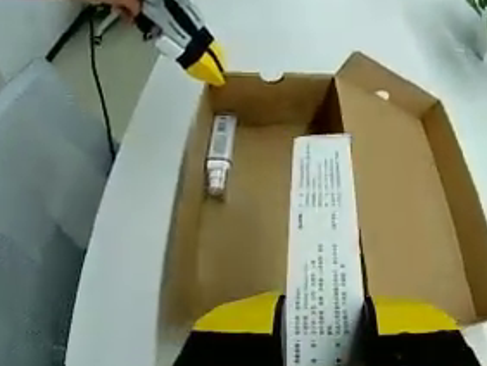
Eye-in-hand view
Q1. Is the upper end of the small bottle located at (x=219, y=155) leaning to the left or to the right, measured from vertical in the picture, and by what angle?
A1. 9 degrees right

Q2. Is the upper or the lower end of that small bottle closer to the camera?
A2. lower

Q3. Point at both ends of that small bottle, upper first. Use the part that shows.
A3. (x=226, y=113) and (x=213, y=197)

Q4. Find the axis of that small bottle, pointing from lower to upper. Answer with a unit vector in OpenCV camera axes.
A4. [0.08, -0.86, 0.50]

